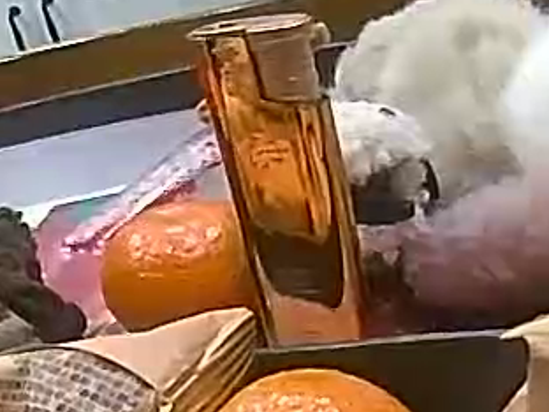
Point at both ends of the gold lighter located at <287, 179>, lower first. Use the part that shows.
<325, 343> and <244, 17>
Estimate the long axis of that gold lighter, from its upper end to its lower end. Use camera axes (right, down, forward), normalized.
(0.21, 0.92, 0.32)
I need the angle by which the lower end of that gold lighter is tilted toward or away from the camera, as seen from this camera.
18 degrees away from the camera
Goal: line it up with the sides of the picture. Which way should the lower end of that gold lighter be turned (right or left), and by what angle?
turn it 14 degrees left
